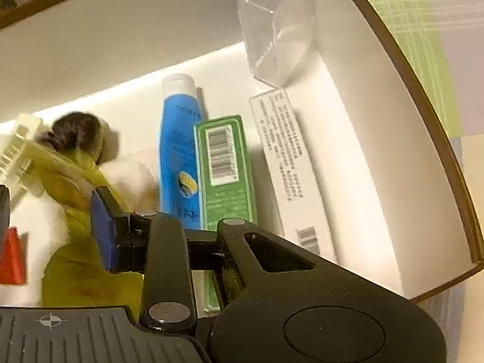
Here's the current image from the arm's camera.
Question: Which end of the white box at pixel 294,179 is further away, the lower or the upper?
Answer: Upper

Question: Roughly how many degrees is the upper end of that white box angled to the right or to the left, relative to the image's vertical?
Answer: Left by 16 degrees

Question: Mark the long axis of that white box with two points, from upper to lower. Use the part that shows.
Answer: 265,92 and 316,267

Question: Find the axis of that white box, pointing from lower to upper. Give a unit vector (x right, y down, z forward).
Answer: (-0.23, -0.88, 0.42)

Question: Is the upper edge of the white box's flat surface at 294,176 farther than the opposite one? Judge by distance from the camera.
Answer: Yes

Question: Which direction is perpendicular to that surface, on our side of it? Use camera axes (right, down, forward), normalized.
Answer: (-0.11, -0.41, -0.91)

